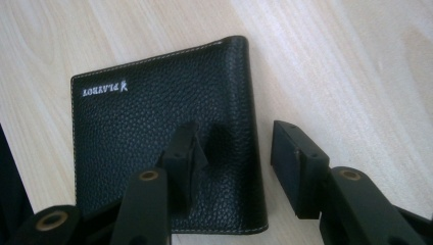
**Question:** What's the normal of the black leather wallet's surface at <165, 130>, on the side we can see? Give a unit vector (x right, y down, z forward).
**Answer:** [-0.26, -0.02, -0.97]

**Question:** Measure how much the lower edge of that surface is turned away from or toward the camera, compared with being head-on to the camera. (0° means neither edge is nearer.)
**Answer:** 0 deg.

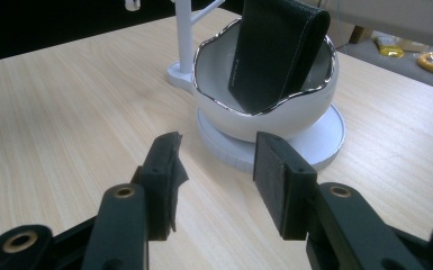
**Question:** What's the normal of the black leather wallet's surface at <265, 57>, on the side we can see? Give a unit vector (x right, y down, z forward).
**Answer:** [-0.92, 0.13, -0.38]

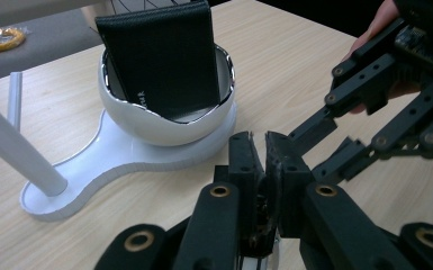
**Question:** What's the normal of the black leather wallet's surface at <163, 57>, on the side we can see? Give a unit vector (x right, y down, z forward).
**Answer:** [0.38, 0.57, -0.73]

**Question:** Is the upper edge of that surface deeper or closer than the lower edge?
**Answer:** Closer.

